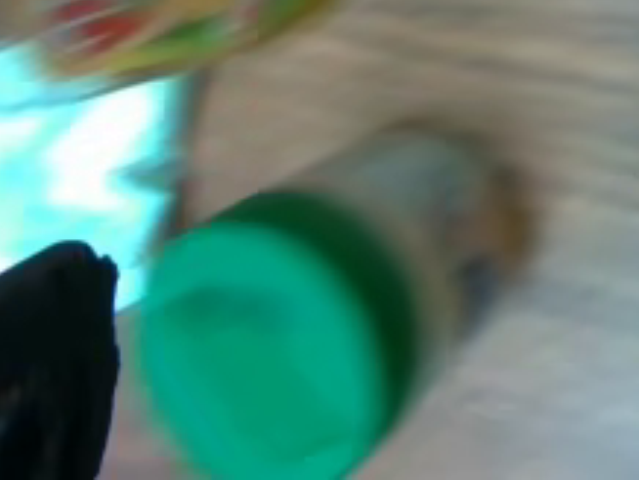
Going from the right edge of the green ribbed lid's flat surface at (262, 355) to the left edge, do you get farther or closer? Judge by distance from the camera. Farther
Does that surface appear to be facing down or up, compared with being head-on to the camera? Down
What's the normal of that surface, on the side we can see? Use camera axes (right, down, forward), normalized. (-0.54, 0.33, -0.78)
